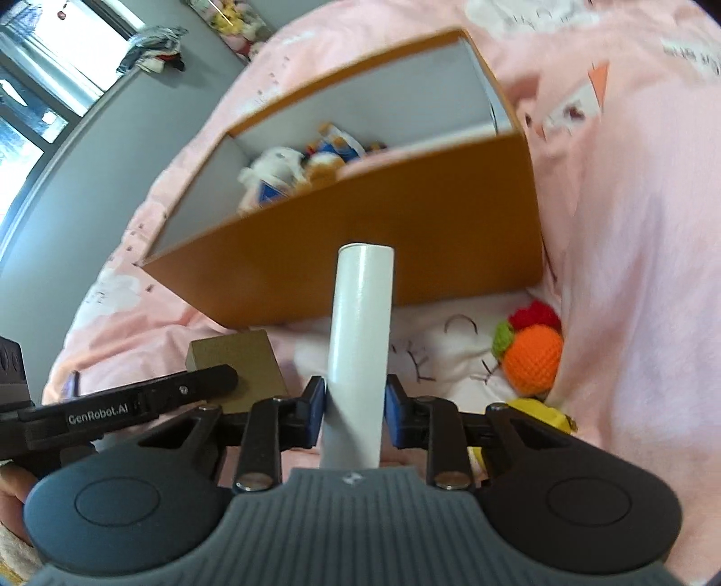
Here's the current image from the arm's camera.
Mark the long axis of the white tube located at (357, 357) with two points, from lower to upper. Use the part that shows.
(347, 471) and (368, 243)
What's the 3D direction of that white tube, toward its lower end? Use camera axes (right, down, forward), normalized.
x=-0.09, y=0.95, z=-0.30
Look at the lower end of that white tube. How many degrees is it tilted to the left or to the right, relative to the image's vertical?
5° left
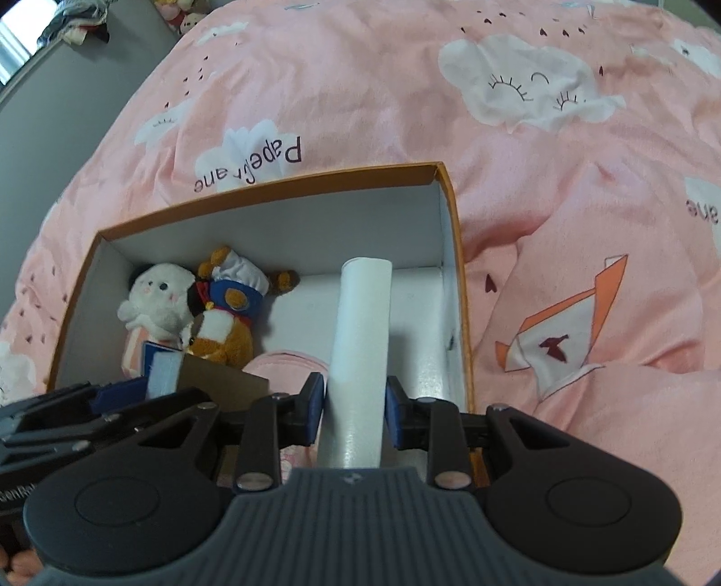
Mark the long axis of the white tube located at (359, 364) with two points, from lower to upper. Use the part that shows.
(349, 469) and (369, 258)
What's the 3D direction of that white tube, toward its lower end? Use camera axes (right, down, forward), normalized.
x=-0.09, y=0.84, z=-0.54
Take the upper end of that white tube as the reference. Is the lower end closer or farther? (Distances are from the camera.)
Closer
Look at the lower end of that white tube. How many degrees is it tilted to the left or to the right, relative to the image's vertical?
6° left
